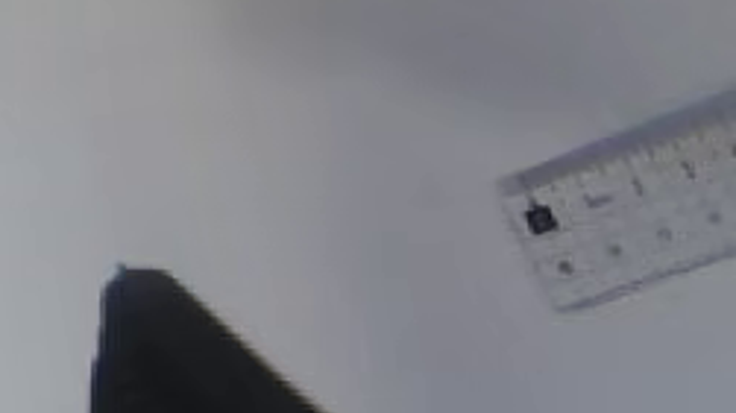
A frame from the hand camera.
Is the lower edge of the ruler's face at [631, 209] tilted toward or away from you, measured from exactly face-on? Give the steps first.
Normal (right, down, forward): [0.06, -0.16, -0.99]
Result: Toward
